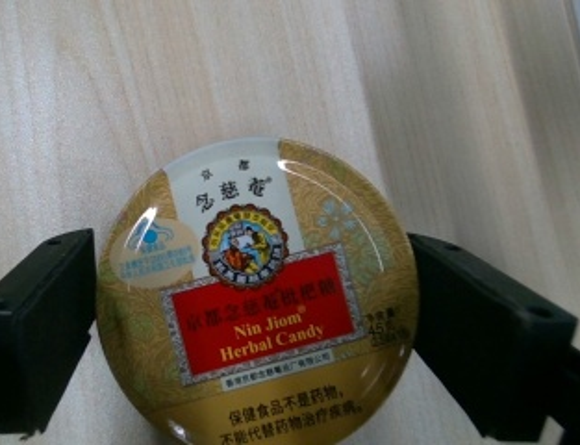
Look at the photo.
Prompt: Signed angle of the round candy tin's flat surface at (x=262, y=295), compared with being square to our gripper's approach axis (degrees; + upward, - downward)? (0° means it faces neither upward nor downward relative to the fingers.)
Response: 20

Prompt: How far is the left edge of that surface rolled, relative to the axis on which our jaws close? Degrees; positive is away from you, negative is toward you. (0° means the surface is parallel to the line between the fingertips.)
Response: 0

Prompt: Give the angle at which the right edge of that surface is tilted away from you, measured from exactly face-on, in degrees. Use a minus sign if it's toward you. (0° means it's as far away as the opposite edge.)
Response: 8

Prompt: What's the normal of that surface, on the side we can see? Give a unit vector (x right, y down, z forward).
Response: (0.21, -0.03, -0.98)

